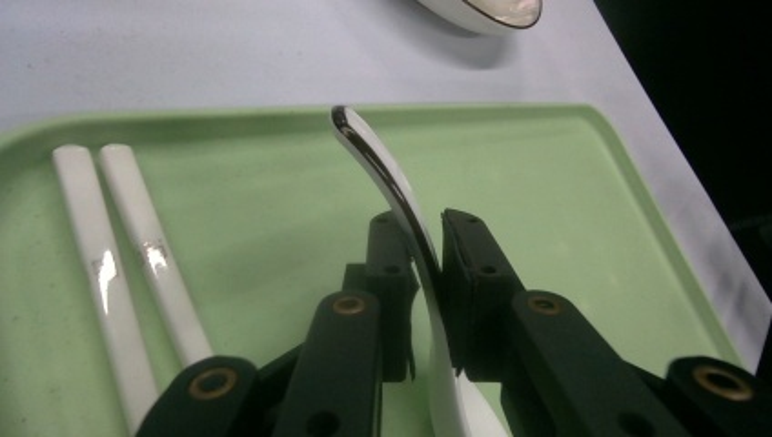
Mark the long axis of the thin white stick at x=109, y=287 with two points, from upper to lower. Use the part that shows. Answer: x=69, y=146 and x=149, y=427
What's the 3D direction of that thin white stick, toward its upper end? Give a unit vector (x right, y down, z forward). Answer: [-0.34, -0.94, 0.10]
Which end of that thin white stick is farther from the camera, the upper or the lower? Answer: Upper.
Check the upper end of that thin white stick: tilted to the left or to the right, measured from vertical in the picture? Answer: Left.
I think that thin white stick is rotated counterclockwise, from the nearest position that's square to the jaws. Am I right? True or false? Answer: True.
